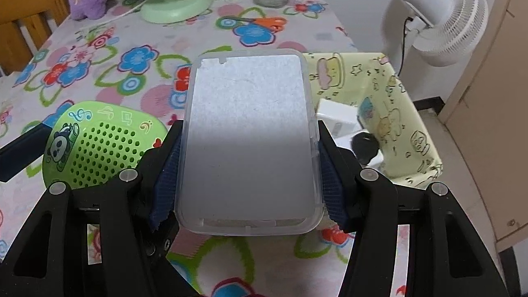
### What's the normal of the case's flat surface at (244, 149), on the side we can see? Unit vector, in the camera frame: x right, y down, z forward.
(-0.04, -0.28, -0.96)

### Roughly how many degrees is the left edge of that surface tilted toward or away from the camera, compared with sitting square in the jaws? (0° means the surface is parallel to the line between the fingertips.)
6 deg away from the camera.

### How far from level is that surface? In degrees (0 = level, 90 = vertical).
15 deg.

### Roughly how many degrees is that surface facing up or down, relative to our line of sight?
16 deg up.

